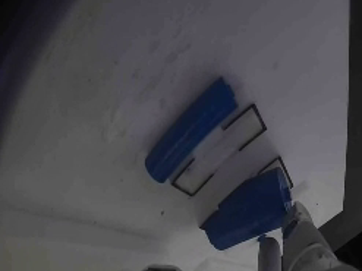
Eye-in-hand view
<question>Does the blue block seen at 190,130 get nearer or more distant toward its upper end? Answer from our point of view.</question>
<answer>Nearer.</answer>
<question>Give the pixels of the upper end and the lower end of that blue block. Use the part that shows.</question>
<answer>231,88 and 153,177</answer>
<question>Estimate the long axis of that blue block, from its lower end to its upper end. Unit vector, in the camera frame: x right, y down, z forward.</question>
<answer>x=0.69, y=-0.67, z=-0.26</answer>
